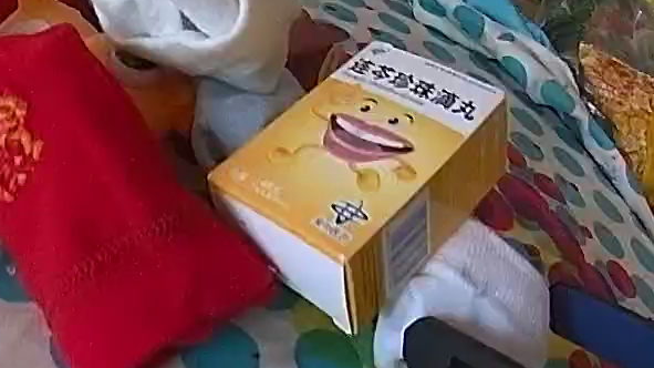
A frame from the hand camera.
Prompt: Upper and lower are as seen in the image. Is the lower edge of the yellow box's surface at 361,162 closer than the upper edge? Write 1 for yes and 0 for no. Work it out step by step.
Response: Normal (right, down, forward): (-0.09, -0.74, -0.67)
Result: 1

